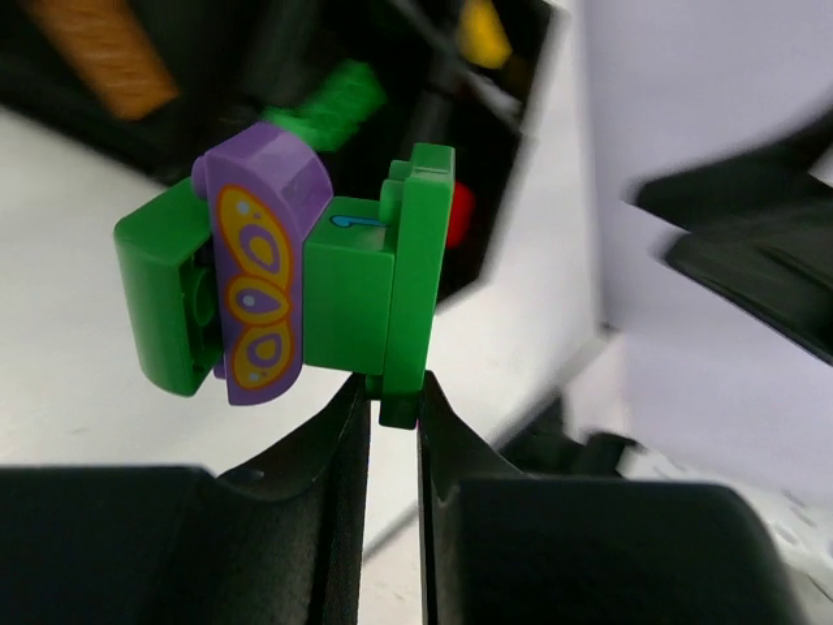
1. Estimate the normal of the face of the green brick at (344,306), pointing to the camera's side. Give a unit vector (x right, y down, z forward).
[-0.08, 0.53, -0.84]
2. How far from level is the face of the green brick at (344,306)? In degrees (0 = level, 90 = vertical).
54°
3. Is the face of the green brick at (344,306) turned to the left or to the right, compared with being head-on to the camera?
to the left
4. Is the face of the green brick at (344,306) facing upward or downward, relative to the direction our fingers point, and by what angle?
upward by 18°
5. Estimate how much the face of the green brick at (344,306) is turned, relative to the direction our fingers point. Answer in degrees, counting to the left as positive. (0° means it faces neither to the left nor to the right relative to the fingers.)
4
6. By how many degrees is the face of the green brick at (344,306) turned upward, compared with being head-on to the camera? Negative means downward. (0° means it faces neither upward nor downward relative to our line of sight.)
-32
